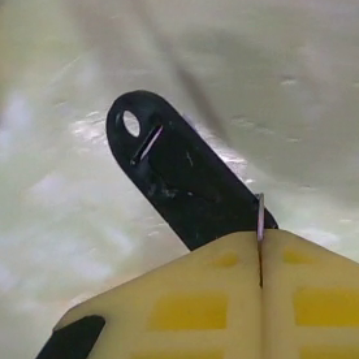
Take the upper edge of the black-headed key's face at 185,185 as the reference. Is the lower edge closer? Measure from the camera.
no
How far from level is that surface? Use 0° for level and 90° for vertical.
13 degrees
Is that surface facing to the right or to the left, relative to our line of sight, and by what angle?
to the left by 20 degrees
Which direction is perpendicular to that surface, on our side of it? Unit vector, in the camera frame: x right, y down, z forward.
x=-0.35, y=0.18, z=-0.92
